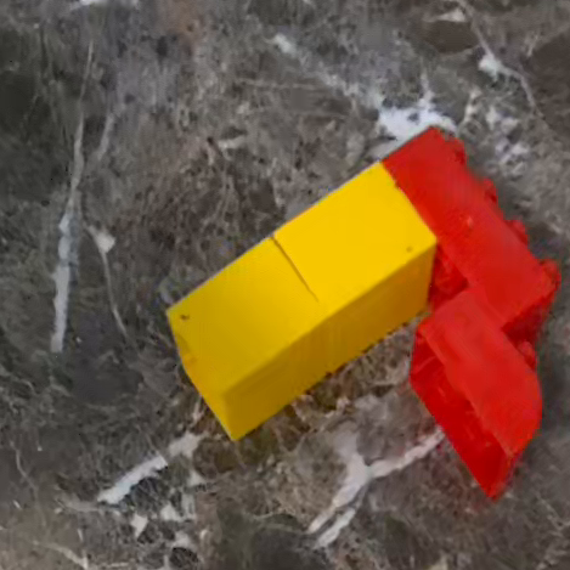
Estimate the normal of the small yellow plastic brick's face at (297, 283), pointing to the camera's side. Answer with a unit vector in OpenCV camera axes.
[-0.05, -0.55, -0.83]
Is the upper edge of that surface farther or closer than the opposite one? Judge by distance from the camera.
farther
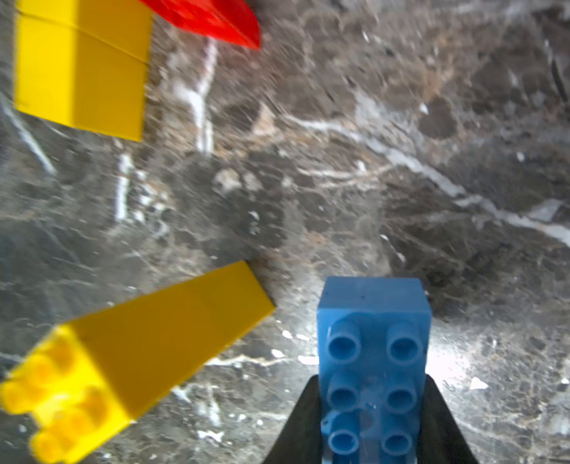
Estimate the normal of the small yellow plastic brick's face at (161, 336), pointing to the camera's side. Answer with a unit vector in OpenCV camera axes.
[0.69, -0.57, -0.44]
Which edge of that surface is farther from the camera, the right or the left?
the right edge
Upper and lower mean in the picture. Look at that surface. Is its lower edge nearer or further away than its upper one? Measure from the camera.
nearer
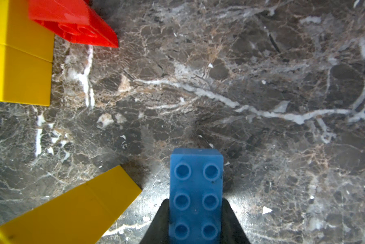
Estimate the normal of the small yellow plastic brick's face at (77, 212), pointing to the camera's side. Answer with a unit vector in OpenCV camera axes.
[0.70, -0.70, -0.12]
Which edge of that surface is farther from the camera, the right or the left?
the right edge
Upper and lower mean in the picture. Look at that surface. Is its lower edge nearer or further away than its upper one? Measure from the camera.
nearer
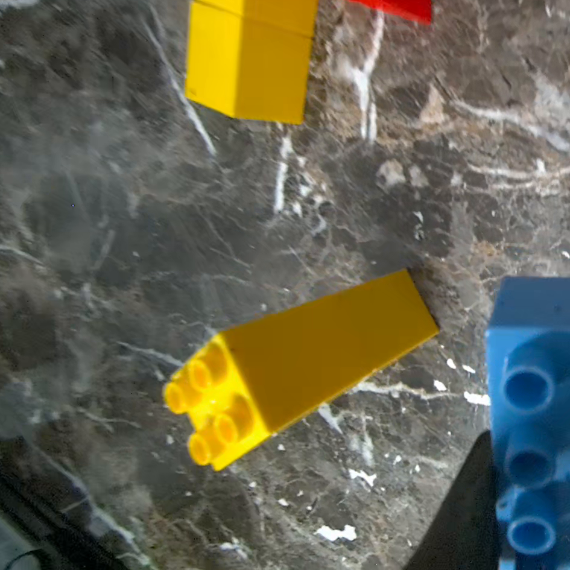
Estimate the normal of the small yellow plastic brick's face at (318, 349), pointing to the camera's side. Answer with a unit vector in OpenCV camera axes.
[0.43, -0.44, -0.79]
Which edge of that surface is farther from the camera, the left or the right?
the right edge
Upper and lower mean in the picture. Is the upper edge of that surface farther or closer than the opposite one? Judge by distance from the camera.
farther
